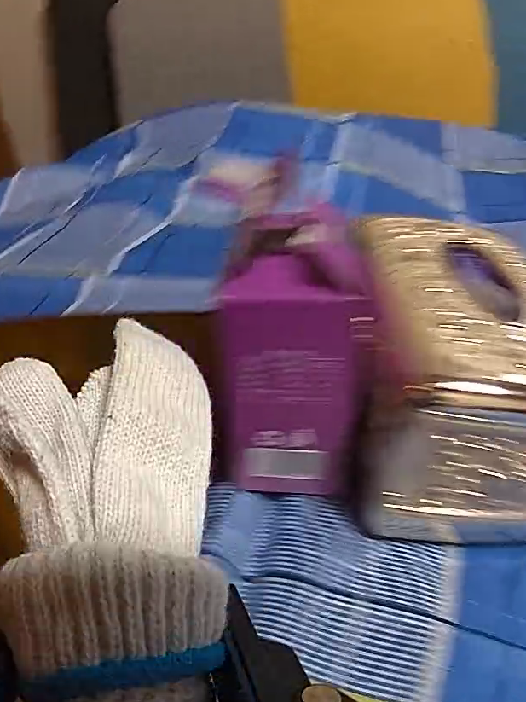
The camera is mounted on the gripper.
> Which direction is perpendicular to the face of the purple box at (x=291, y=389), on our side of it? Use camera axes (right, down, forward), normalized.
[-0.05, 0.56, -0.83]
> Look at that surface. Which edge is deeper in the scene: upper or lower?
The lower edge
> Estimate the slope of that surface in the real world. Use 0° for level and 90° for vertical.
88 degrees
